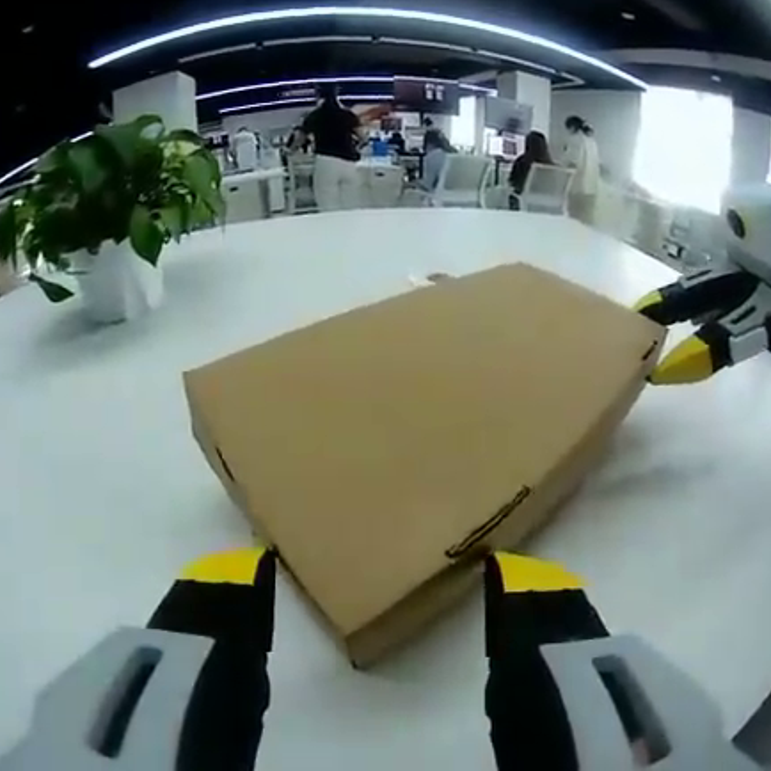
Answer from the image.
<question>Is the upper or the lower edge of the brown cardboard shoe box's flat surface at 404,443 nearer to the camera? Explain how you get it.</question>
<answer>Normal (right, down, forward): [0.02, -0.78, -0.62]
Result: the lower edge</answer>
